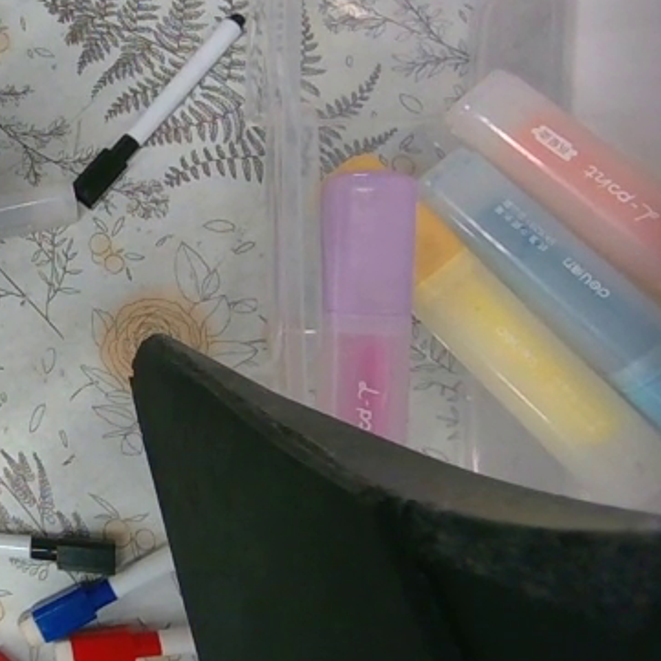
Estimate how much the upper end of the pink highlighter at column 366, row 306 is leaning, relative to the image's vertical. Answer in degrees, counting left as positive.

-2

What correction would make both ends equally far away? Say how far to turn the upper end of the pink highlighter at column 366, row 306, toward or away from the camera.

turn it away from the camera by 7°

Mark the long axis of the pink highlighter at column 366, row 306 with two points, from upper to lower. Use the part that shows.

column 370, row 173 and column 361, row 440

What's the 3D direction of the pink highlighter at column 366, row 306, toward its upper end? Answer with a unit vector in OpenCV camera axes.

x=0.05, y=-0.99, z=-0.14

